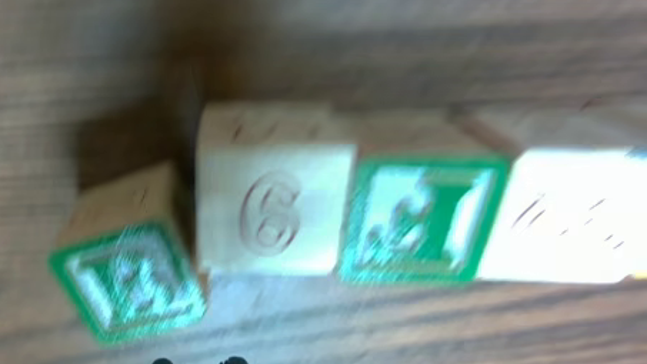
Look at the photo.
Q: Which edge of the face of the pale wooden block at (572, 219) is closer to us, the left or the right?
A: The left edge.
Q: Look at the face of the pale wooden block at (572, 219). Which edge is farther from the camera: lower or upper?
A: The lower edge.
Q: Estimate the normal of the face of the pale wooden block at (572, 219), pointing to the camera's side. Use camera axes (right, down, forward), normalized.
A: x=0.18, y=0.39, z=-0.90
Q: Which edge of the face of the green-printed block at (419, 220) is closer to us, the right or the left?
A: The left edge.
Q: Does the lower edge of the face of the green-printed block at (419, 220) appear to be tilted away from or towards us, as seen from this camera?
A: Away from us.
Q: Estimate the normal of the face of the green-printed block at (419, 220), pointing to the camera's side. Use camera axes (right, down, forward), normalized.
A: x=0.18, y=0.38, z=-0.91
